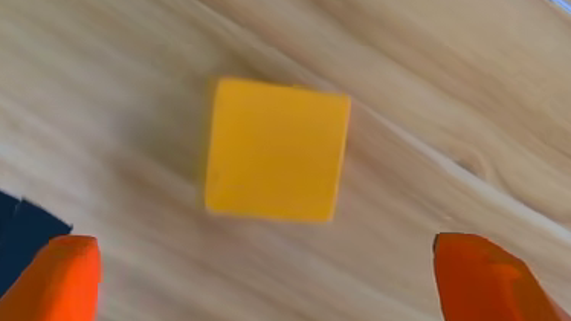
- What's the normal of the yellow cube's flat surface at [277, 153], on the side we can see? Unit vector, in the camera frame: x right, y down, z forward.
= (0.21, 0.17, -0.96)
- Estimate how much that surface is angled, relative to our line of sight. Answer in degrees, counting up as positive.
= -9
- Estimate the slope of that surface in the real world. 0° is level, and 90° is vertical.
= 1°
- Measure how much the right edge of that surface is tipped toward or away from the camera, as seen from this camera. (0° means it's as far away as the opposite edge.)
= away by 12°
